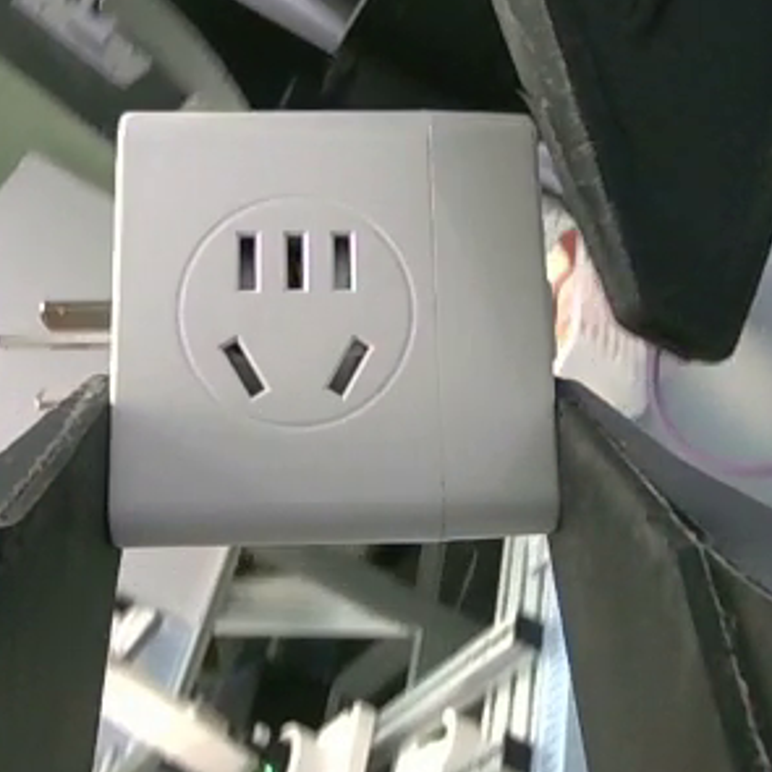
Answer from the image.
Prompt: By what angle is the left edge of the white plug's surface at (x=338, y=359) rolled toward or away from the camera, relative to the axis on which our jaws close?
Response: Toward the camera by 1 deg.

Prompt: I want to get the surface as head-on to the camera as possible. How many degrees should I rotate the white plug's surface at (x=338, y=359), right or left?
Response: 0 deg.

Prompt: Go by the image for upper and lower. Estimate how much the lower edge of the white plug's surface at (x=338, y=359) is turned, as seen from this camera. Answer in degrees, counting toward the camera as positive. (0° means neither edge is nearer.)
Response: 11

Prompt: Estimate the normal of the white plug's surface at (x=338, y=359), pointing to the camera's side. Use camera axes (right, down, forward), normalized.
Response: x=0.05, y=-0.16, z=-0.99

